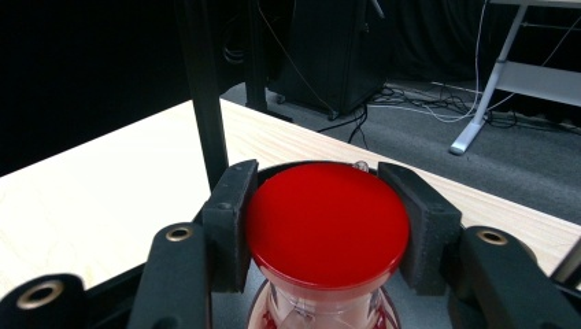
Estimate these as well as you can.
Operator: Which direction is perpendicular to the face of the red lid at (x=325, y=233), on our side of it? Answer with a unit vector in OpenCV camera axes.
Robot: (0.00, -0.77, -0.64)
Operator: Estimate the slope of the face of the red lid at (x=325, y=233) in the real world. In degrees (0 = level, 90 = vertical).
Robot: 4 degrees.
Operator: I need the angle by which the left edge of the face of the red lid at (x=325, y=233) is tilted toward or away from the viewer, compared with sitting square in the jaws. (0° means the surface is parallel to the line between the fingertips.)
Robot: 0 degrees.
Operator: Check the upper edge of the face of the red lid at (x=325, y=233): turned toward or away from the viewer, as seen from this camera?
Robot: Away.
